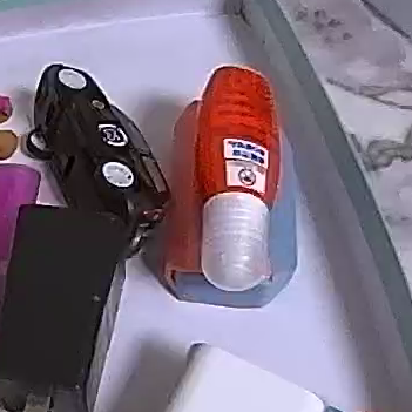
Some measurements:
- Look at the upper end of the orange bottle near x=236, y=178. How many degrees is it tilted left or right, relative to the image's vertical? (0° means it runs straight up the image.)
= right by 2 deg
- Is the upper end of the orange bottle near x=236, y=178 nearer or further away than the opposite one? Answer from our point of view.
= further away
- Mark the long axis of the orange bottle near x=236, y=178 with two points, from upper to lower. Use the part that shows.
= x=237, y=66 and x=231, y=291
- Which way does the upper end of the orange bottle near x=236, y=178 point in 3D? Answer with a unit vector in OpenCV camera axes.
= x=0.06, y=-0.86, z=0.51
